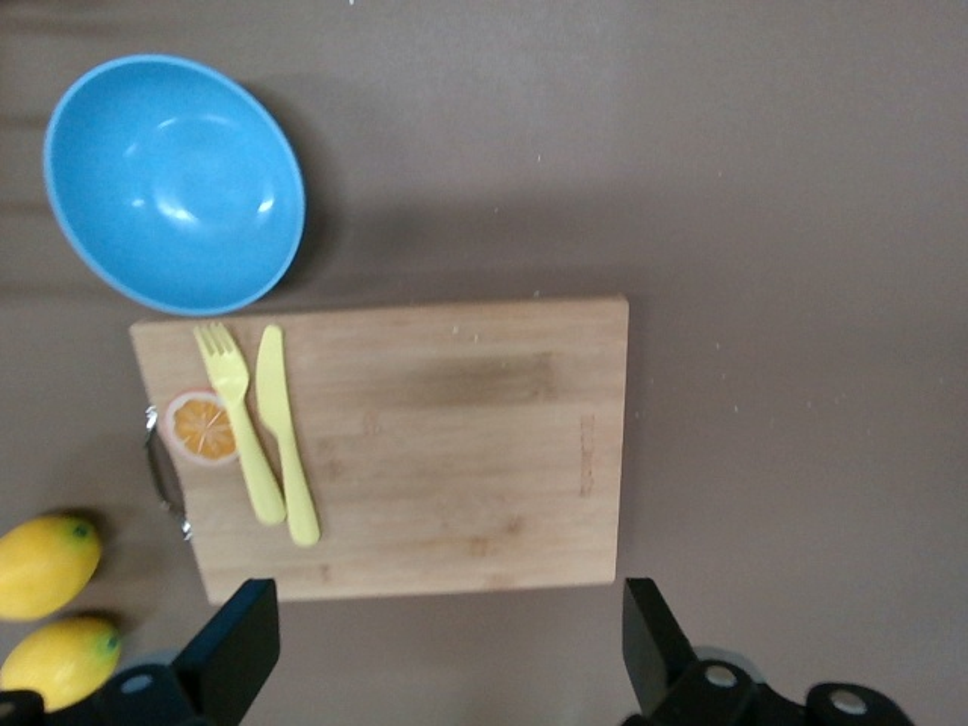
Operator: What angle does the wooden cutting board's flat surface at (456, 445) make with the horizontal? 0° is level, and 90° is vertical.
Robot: 0°.
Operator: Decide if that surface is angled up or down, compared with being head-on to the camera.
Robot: Down.
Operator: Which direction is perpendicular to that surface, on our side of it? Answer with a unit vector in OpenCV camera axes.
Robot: (0.03, 0.36, -0.93)
